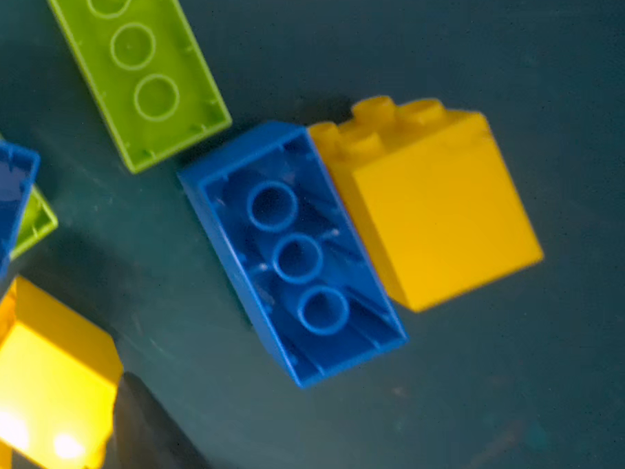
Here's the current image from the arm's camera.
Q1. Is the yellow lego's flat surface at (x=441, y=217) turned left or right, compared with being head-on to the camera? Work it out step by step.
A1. Normal (right, down, forward): (0.51, 0.25, -0.82)
Result: right

